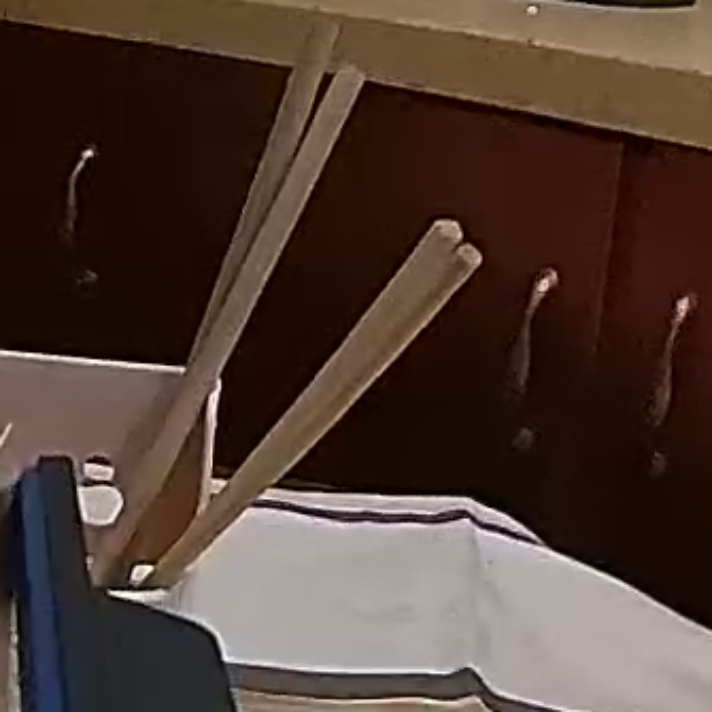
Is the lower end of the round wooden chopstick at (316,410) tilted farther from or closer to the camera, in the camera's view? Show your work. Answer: Ends: lower (156,579); upper (469,235)
Axis, upper to lower (right, down, forward): (-0.54, 0.61, 0.58)
Result: Farther from the camera.
